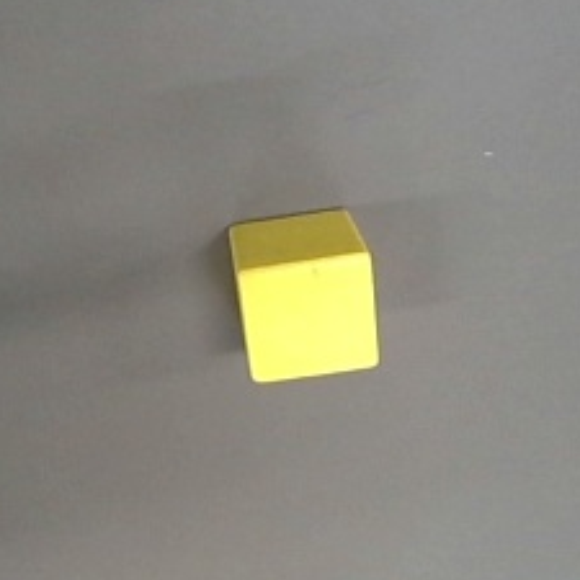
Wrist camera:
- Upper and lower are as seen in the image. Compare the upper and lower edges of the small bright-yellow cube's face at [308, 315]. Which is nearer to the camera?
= Upper.
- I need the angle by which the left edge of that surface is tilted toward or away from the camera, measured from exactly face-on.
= Toward by 6 degrees.
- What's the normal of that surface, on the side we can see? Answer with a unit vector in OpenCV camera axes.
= x=0.08, y=0.37, z=-0.93
